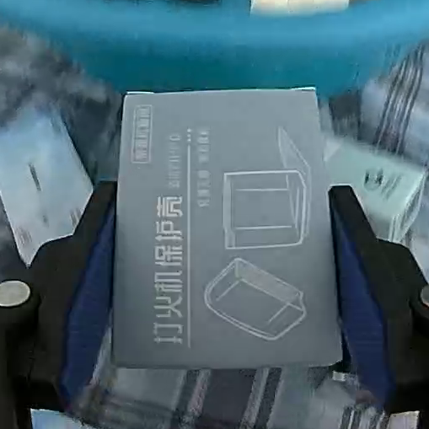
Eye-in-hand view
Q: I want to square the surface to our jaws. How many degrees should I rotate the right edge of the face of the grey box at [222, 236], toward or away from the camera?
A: Turn it away from the camera by 3°.
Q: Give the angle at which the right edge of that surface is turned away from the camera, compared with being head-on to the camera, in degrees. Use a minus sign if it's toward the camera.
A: -2
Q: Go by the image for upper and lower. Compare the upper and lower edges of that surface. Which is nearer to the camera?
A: Lower.
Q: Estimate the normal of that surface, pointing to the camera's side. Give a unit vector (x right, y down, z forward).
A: x=-0.05, y=-0.25, z=-0.97
